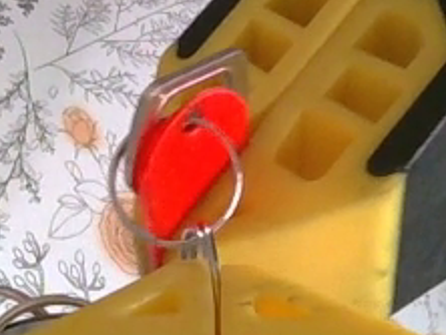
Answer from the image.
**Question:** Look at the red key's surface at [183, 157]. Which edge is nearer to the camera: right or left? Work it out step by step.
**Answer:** Normal (right, down, forward): x=0.69, y=0.39, z=-0.61
Result: Left

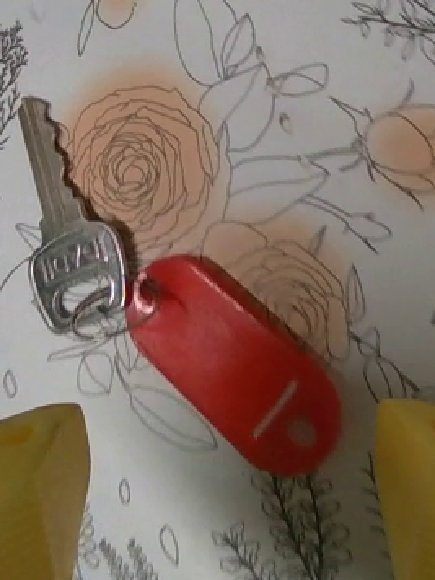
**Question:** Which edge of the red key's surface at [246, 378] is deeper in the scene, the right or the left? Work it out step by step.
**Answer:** Normal (right, down, forward): x=-0.36, y=0.09, z=-0.93
Result: Left

